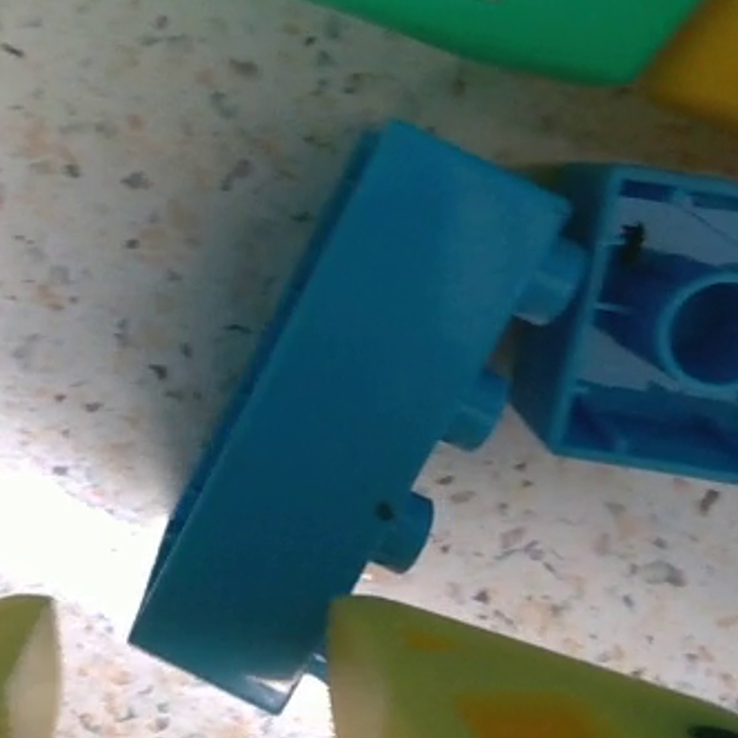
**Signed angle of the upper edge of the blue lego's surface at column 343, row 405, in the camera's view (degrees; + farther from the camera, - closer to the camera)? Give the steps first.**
Normal (right, down, forward): [0.07, 0.26, -0.96]
Result: -17

